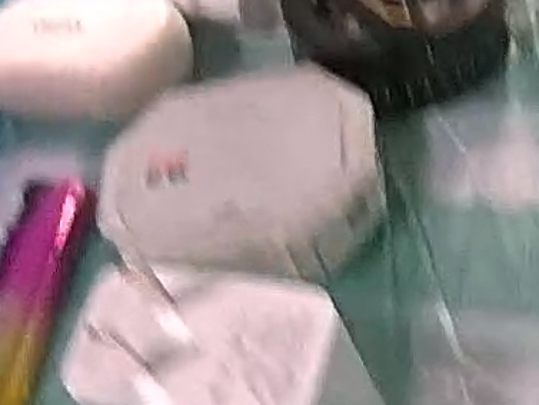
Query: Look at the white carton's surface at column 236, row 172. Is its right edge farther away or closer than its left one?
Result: Closer.
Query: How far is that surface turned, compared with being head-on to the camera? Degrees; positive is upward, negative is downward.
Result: 38
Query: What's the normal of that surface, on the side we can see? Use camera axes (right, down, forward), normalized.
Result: x=-0.27, y=-0.55, z=-0.79
